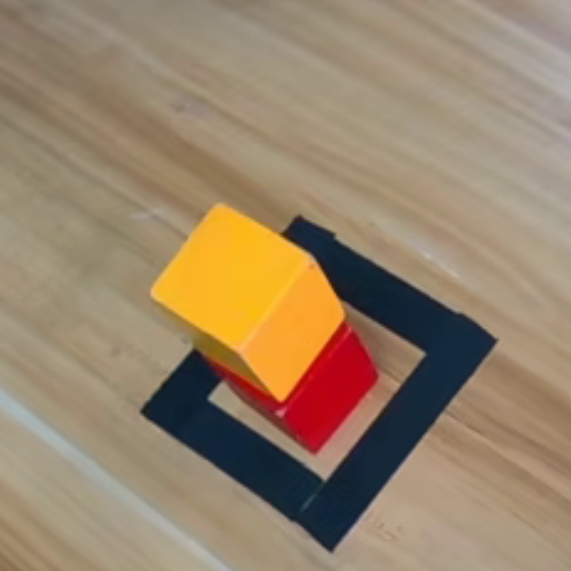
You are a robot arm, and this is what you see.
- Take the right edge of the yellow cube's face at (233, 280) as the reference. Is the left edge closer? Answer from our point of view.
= no
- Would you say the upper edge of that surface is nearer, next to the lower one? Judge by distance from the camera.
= no
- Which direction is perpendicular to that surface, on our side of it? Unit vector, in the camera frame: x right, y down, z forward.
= x=-0.29, y=-0.51, z=-0.81
